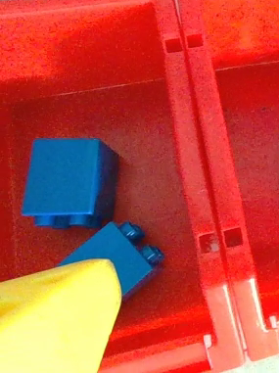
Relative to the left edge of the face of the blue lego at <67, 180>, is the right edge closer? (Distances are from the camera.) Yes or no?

Yes

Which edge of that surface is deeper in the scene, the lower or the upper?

Upper

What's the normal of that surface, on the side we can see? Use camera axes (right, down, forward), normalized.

(-0.24, -0.20, -0.95)

